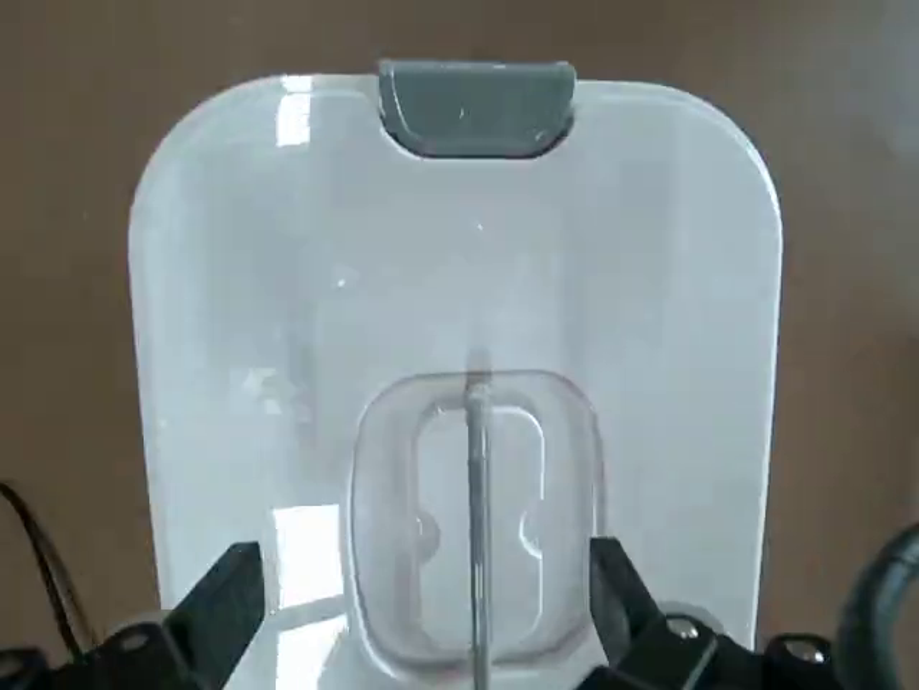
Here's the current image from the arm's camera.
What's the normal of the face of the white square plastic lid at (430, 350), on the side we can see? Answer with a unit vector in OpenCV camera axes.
(0.12, 0.18, -0.98)
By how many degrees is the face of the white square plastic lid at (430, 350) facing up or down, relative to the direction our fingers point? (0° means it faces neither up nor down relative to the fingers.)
down by 4 degrees
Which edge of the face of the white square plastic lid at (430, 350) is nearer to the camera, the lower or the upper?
upper
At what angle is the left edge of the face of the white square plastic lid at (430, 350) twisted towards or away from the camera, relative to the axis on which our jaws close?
towards by 7 degrees
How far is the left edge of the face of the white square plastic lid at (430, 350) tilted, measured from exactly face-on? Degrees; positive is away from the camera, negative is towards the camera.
-4
